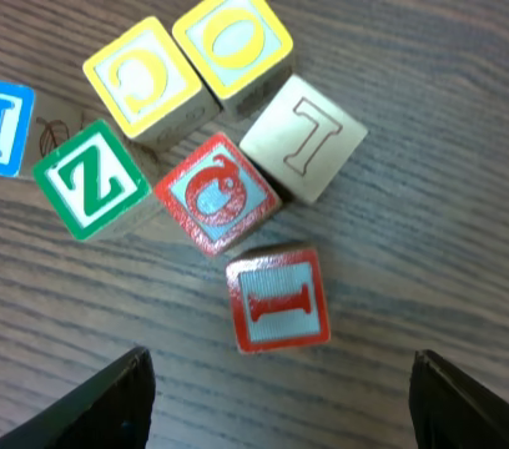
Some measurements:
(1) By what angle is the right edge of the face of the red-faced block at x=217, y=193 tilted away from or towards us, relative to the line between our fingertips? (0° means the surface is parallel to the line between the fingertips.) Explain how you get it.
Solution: Normal (right, down, forward): [-0.12, 0.02, -0.99]
Line between the fingertips: [1.00, 0.01, -0.07]
Result: 3 degrees towards
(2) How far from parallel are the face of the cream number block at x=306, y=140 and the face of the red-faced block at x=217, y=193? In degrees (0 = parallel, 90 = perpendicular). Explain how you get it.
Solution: Normal (right, down, forward): [-0.12, 0.02, -0.99]
Other normal: [-0.12, 0.02, -0.99]
Result: 0 degrees
